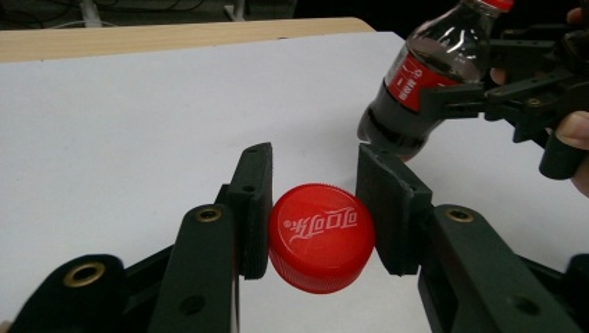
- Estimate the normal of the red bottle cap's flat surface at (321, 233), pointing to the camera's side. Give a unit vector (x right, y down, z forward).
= [0.06, -0.59, -0.80]
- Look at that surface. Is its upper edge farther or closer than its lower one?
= farther
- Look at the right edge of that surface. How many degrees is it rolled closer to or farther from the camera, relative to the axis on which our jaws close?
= farther by 4°
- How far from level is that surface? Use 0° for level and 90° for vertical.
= 12°
